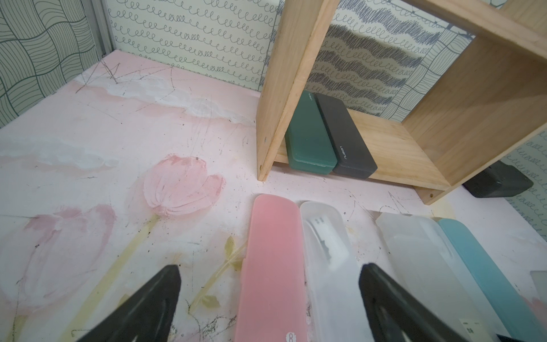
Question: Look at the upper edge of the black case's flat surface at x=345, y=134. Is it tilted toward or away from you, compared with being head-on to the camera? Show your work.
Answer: Normal (right, down, forward): (0.29, -0.63, -0.72)
Result: Away.

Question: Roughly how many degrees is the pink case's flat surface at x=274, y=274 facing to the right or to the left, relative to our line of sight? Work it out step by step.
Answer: Normal (right, down, forward): (0.31, -0.65, -0.70)
Result: Right by 19°.

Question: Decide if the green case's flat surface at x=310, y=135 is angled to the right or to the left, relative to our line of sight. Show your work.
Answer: Normal (right, down, forward): (0.27, -0.63, -0.73)
Result: Right.

